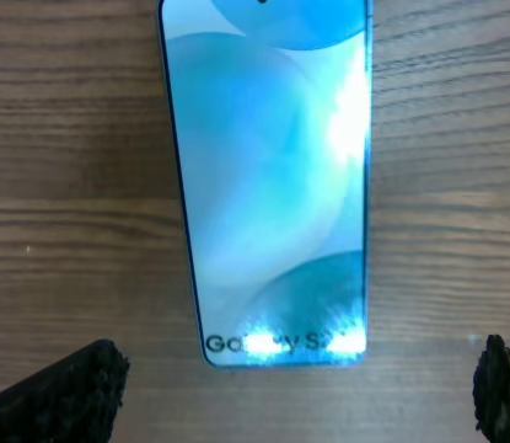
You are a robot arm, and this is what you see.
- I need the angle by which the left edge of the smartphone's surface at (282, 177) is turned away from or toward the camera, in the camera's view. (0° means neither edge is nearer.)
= 4° away from the camera
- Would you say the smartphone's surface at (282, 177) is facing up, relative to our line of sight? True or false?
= False
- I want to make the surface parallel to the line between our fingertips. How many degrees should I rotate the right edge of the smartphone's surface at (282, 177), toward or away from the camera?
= 0°
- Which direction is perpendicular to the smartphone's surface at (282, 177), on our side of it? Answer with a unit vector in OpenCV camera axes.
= x=-0.13, y=0.30, z=-0.94
